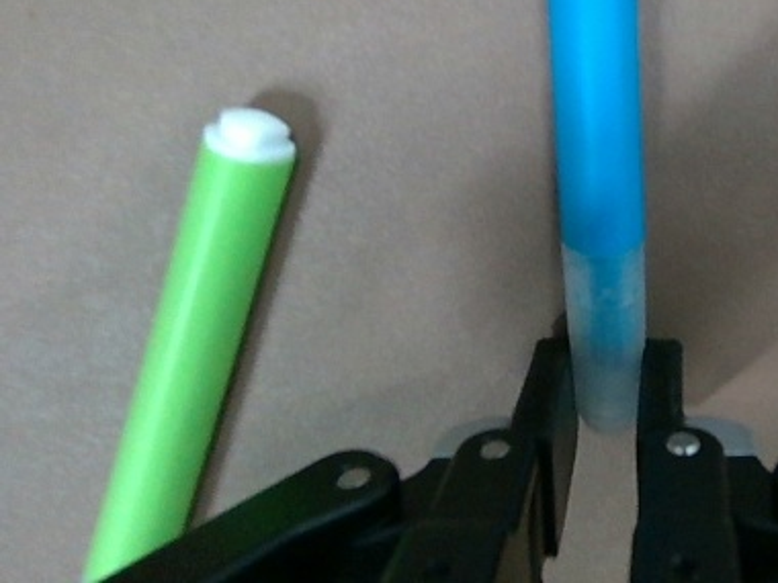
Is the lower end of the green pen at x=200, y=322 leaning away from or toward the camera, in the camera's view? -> Away from the camera.
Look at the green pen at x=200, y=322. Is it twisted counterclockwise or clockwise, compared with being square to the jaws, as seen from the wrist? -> Clockwise.
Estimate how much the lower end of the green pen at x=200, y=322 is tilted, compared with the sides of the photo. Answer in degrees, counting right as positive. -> -16
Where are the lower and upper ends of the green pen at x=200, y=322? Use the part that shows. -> x=127, y=578 and x=259, y=109
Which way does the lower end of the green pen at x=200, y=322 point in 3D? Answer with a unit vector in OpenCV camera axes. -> x=-0.24, y=0.83, z=0.49
